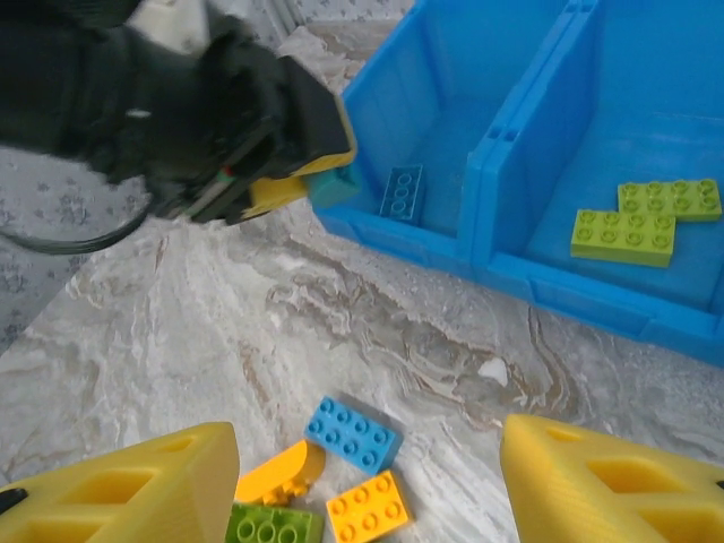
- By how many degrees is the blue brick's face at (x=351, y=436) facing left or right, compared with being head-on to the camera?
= left by 21 degrees
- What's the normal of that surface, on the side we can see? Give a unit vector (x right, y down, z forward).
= [-0.33, -0.55, -0.77]
